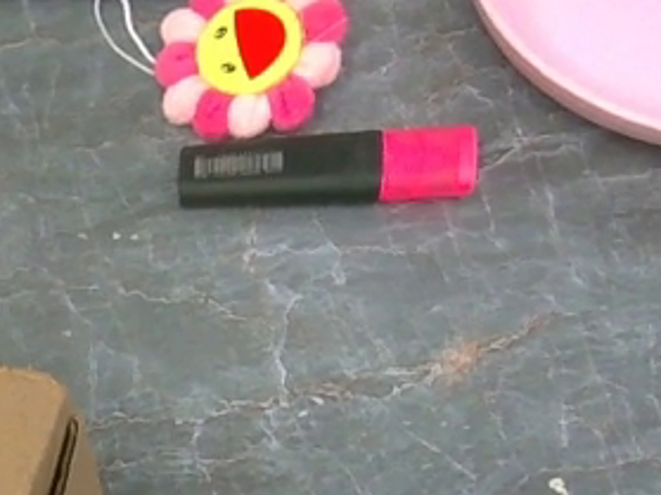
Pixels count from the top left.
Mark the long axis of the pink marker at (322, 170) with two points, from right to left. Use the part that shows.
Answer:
(479, 162) and (178, 178)
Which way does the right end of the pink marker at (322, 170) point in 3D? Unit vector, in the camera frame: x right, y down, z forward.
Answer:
[1.00, 0.02, 0.09]
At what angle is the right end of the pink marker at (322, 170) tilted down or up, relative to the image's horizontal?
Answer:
Up by 3°
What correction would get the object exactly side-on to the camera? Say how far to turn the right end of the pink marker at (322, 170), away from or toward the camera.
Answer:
Turn it toward the camera by 4°
